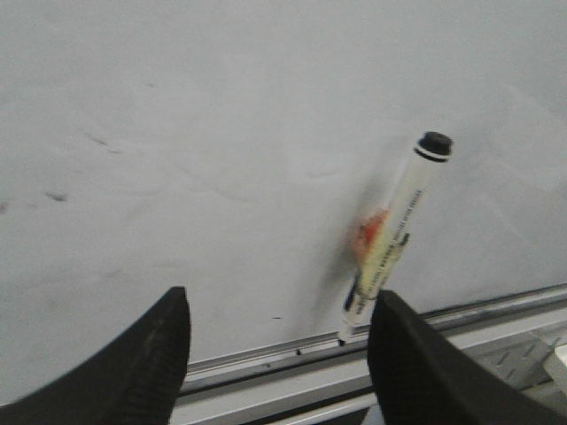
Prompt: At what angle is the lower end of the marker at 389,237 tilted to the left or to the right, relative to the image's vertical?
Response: 25 deg to the left

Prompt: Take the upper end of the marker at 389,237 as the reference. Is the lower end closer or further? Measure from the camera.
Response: Further

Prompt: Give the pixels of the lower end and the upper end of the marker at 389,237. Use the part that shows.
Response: 341,342 and 438,132

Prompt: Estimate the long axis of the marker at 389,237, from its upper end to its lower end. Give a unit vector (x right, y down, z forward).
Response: [-0.27, 0.84, 0.46]

